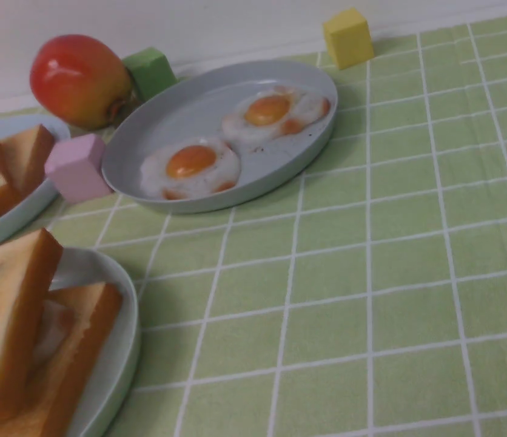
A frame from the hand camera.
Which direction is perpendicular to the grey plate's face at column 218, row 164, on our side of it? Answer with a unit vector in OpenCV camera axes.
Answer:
(-0.31, -0.69, -0.65)
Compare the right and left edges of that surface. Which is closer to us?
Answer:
Right
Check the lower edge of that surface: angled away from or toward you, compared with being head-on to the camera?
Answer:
Toward
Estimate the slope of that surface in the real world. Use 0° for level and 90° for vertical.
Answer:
3°
